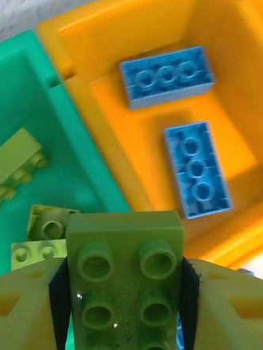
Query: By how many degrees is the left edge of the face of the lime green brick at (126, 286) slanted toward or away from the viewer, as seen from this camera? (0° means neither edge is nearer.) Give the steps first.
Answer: Normal (right, down, forward): x=0.04, y=0.31, z=-0.95
Result: Toward the viewer by 1 deg.
